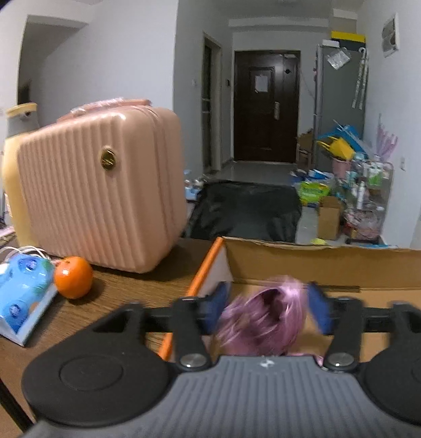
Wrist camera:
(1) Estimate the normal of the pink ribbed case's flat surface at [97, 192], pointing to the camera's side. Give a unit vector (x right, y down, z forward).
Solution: (-0.28, 0.41, -0.87)
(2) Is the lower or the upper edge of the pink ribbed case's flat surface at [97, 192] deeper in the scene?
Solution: Lower.
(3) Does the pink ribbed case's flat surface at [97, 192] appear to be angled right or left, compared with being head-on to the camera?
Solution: Left.
